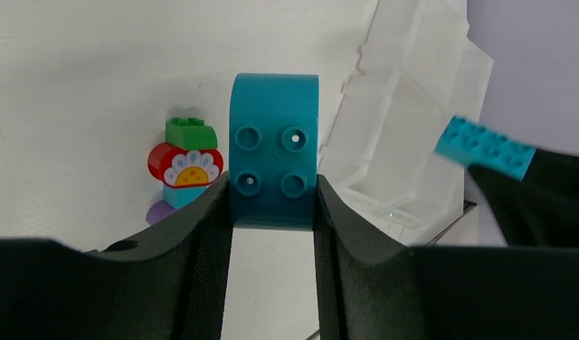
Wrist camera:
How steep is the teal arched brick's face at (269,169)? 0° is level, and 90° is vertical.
42 degrees

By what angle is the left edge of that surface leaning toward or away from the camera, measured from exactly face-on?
6 degrees away from the camera

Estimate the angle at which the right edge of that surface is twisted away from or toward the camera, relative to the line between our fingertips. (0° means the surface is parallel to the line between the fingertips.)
2 degrees toward the camera

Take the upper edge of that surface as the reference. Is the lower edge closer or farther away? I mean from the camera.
farther away

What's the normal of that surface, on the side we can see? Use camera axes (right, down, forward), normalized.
[-0.04, 0.16, -0.99]

